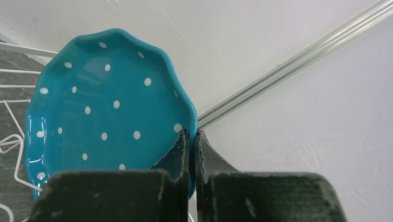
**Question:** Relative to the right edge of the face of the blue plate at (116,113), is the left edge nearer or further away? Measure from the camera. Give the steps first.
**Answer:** Normal (right, down, forward): x=-0.37, y=-0.04, z=-0.93
Result: further away

